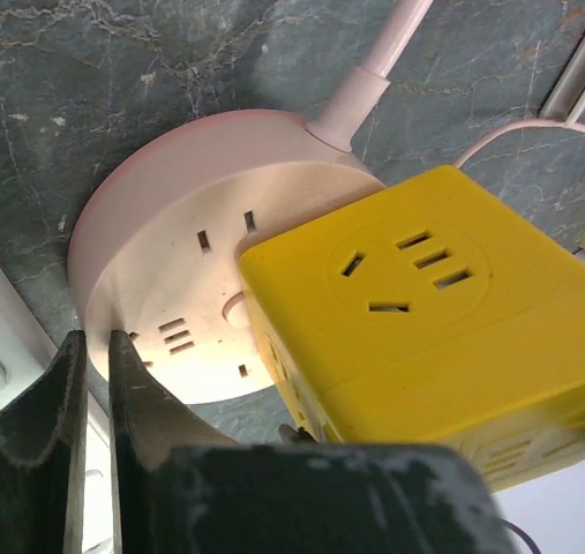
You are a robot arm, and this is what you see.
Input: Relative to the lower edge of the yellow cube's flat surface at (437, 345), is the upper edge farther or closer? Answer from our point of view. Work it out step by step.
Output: Normal (right, down, forward): (-0.08, -0.65, -0.76)
Result: Farther
